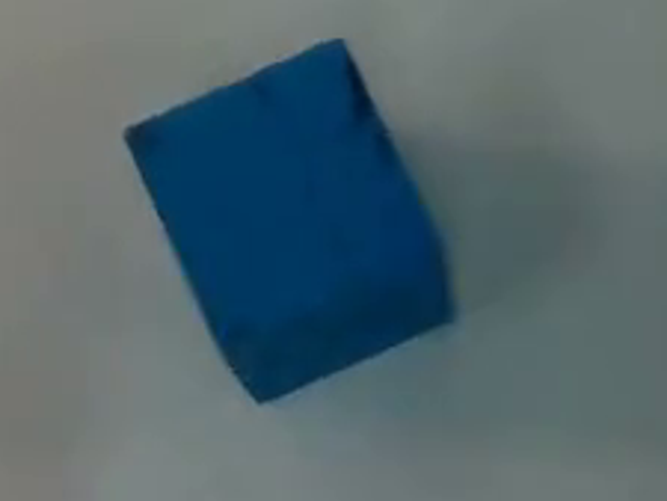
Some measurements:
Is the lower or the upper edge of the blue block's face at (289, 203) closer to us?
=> Lower.
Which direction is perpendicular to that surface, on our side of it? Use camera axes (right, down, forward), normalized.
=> x=-0.09, y=-0.34, z=-0.94
